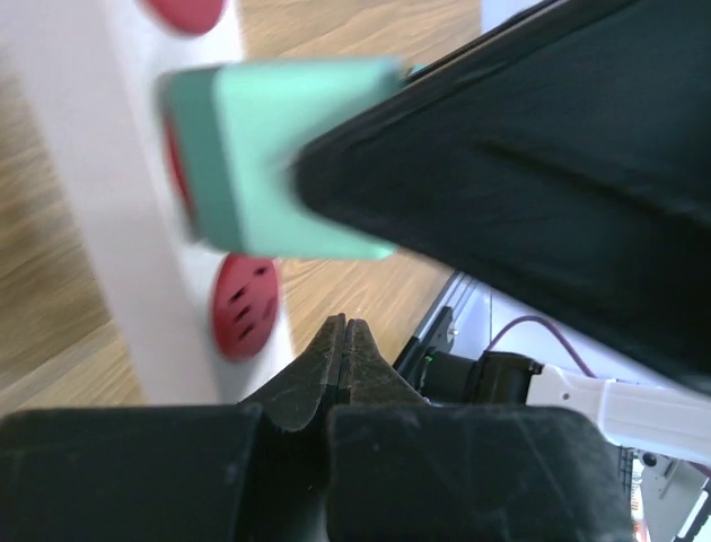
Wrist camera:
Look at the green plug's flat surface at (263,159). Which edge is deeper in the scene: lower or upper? the lower edge
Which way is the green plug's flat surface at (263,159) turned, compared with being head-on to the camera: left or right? left
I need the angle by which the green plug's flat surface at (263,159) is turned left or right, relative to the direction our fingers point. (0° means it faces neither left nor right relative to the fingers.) left by 16°
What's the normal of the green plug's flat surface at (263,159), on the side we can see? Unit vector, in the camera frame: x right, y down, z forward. (-0.27, 0.45, -0.85)
